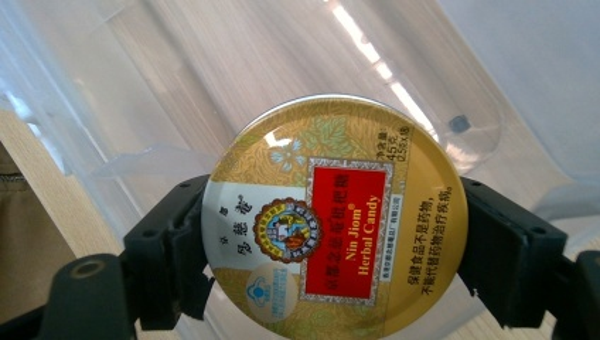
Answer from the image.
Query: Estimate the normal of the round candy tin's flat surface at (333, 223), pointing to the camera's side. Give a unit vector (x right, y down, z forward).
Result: (-0.06, 0.17, -0.98)
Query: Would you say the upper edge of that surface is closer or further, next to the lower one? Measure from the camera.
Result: Closer.
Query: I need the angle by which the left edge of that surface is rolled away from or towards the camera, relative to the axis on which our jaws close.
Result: Away by 4°.
